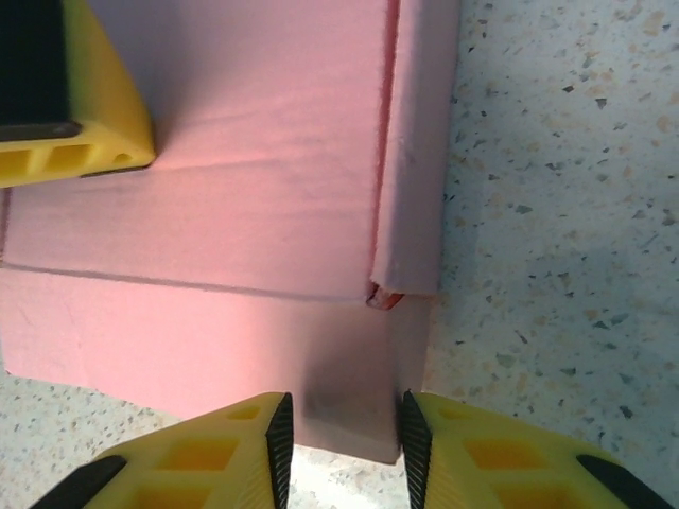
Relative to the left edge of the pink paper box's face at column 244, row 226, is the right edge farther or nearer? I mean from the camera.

Nearer.

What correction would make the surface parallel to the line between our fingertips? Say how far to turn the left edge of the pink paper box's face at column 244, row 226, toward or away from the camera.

Turn it 25 deg toward the camera.

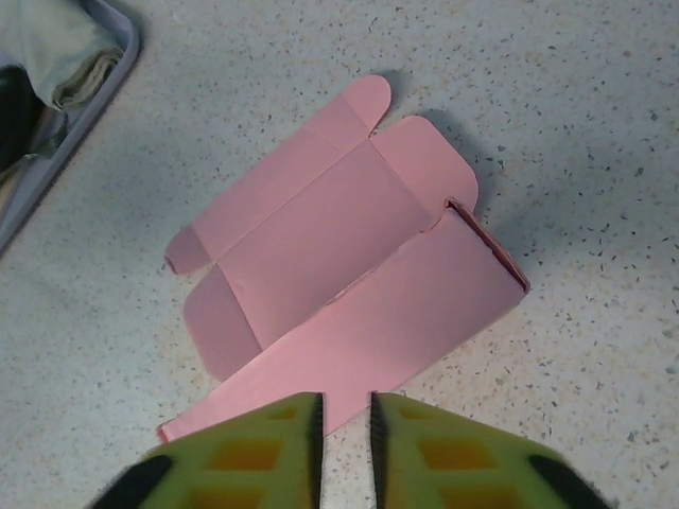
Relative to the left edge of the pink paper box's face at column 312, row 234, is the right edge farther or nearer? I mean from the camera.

Nearer.

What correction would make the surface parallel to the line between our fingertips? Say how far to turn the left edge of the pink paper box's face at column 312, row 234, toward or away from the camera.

Turn it 20 deg toward the camera.

